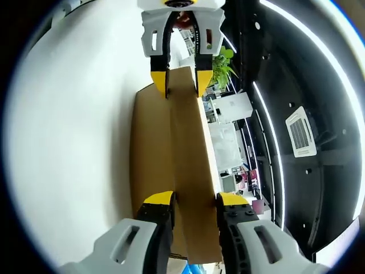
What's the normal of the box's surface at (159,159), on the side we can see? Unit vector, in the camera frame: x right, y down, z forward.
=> x=-0.50, y=-0.33, z=-0.80
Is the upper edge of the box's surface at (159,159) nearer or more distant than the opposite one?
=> More distant.
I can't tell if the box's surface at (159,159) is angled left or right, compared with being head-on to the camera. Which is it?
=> Left.
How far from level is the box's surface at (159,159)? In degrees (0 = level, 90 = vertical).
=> 86 degrees.
